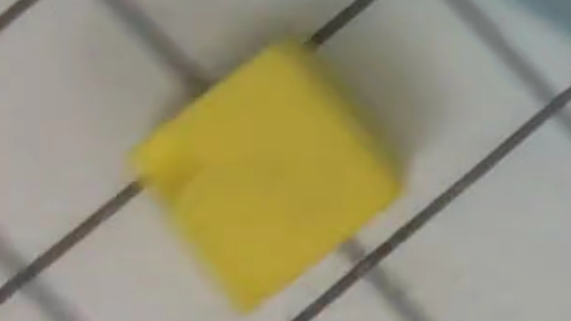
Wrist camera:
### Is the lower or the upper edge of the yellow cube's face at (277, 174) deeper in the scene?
The lower edge.

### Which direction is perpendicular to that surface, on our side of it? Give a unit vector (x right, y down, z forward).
[-0.09, 0.16, -0.98]

